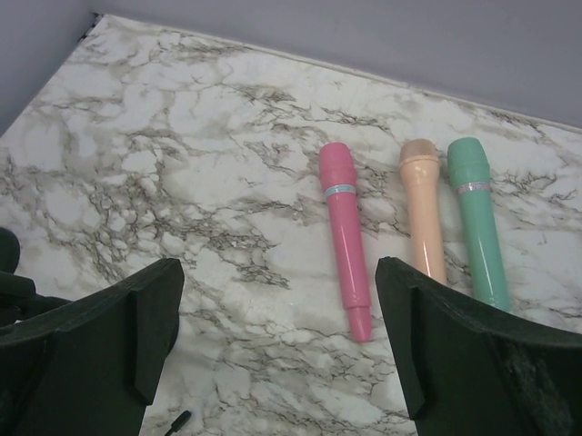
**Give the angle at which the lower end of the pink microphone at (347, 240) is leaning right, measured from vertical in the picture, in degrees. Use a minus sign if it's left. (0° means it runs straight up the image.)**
8

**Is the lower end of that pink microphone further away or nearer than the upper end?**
Nearer

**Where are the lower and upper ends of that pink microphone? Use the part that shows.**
(362, 342) and (333, 142)

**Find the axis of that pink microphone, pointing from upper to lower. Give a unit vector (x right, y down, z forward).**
(0.09, 0.94, -0.33)

